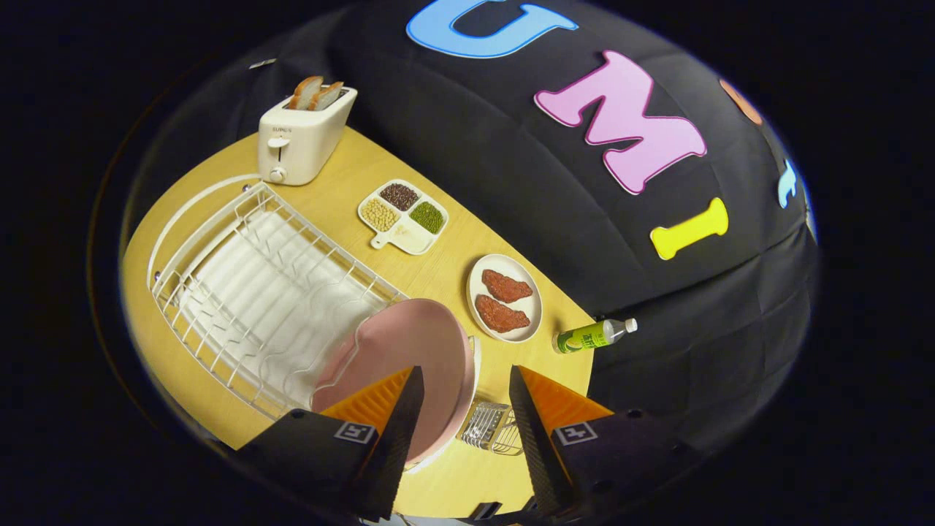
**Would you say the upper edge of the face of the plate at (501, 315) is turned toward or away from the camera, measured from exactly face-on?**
Away.

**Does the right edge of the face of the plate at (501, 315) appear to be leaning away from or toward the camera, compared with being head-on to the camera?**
Away.

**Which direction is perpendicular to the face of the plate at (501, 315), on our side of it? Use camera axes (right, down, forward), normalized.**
(0.51, -0.46, -0.73)

